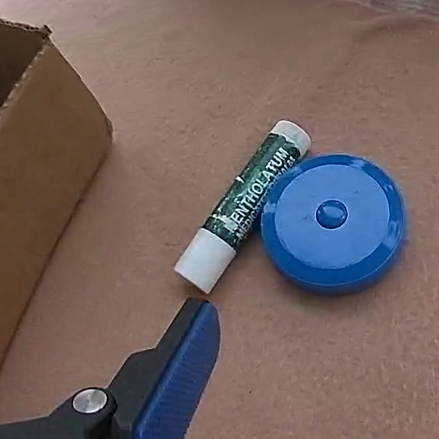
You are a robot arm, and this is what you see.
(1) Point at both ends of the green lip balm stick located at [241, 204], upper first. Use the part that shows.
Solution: [294, 123] and [189, 285]
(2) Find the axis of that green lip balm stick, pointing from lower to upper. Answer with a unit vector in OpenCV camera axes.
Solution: [0.54, -0.82, 0.19]
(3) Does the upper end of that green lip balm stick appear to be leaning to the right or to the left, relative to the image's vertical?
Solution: Right.
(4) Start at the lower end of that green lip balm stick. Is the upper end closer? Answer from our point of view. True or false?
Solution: False.
